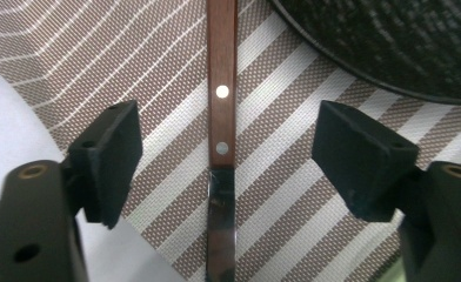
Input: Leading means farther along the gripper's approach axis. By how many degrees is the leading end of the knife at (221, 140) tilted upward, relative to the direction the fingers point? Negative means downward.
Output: 73
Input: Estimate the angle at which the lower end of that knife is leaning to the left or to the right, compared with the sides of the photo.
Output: 0 deg
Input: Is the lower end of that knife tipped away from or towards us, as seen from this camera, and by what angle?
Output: 0 deg
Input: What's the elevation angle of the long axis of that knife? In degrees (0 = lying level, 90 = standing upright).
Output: 2 deg
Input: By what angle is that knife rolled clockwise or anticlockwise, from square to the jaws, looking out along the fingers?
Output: 0 deg
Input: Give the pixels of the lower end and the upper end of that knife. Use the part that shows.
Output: (221, 281) and (221, 0)
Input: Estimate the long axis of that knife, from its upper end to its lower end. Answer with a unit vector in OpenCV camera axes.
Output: x=0.00, y=1.00, z=0.00
